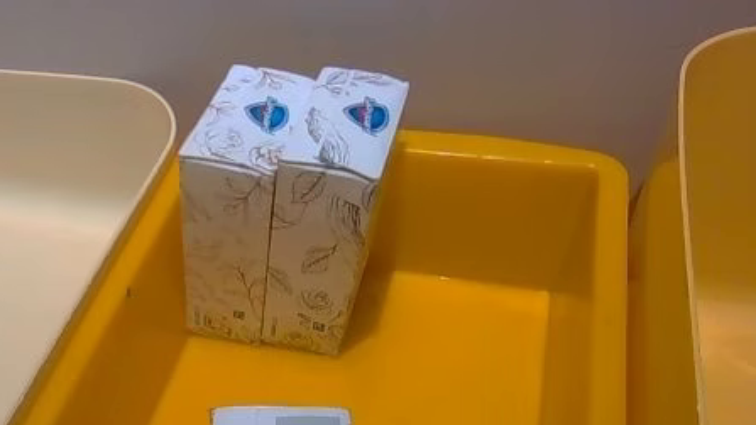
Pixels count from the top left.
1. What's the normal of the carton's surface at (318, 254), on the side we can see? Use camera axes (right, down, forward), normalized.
[-0.15, 0.61, -0.78]
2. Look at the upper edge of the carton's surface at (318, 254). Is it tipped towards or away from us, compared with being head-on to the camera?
Towards us
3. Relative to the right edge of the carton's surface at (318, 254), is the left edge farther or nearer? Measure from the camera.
Farther
